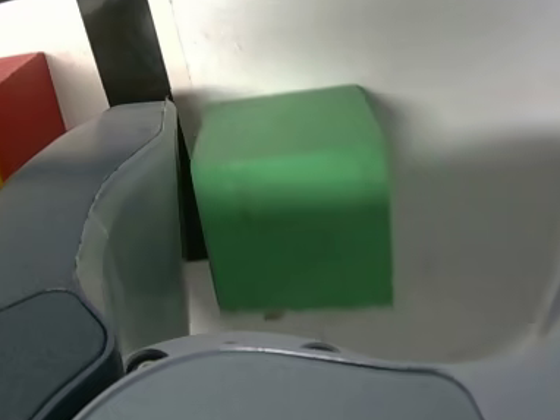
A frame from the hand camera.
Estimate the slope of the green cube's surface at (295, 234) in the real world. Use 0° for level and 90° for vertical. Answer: 2°.
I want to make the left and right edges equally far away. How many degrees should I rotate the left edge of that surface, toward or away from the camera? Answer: Turn it 3° away from the camera.
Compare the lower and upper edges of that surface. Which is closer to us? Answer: The upper edge.
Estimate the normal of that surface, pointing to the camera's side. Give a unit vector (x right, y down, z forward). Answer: x=0.02, y=0.47, z=-0.88
